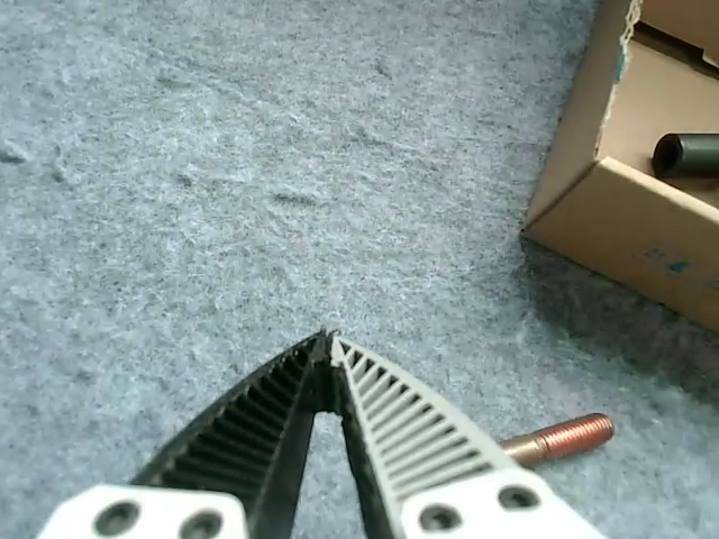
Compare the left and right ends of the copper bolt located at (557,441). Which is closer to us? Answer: Left.
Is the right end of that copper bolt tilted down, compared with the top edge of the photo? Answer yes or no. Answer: No.
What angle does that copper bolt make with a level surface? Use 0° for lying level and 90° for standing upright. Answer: 2°.
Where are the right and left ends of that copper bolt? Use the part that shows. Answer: (612,425) and (505,456)
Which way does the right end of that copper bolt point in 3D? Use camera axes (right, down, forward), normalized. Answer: (0.96, -0.17, 0.24)
